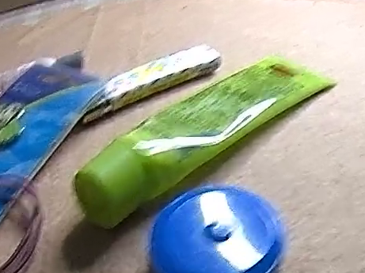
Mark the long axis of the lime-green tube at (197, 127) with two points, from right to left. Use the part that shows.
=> (323, 59) and (82, 211)
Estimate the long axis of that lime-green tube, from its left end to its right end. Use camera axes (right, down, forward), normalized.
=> x=0.63, y=-0.38, z=0.67
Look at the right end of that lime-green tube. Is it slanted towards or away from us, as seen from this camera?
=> Away.
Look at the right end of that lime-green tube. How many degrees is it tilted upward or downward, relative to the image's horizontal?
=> Up by 32°.
